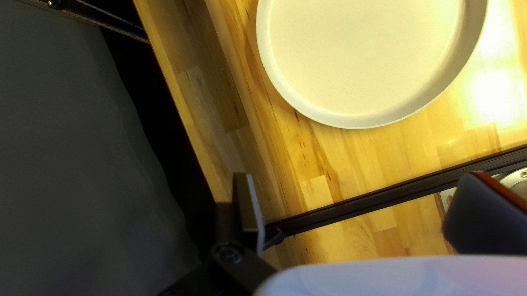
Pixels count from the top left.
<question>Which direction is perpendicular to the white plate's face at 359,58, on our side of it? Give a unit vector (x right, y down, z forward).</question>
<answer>x=0.02, y=0.16, z=-0.99</answer>
